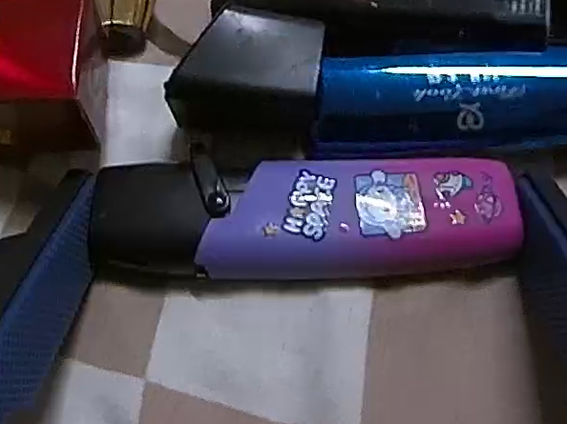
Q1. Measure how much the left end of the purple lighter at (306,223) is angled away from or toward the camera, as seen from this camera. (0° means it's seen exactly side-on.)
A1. 2 degrees toward the camera

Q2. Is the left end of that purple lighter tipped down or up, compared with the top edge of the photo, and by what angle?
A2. 1 degree down

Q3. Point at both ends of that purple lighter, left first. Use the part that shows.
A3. (90,217) and (521,210)

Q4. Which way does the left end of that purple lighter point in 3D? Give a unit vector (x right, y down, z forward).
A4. x=-1.00, y=0.01, z=0.01

